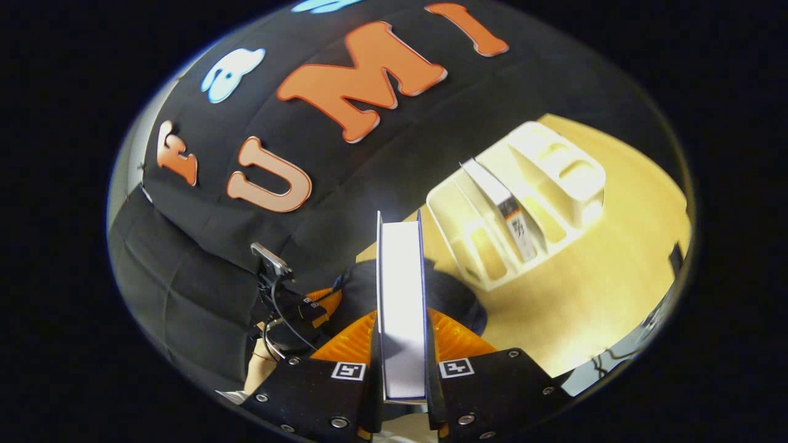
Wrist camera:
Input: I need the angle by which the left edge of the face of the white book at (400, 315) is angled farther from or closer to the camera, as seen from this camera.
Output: 3 degrees farther
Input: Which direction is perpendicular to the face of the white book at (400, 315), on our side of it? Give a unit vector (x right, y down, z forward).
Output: [-0.08, -0.50, -0.86]
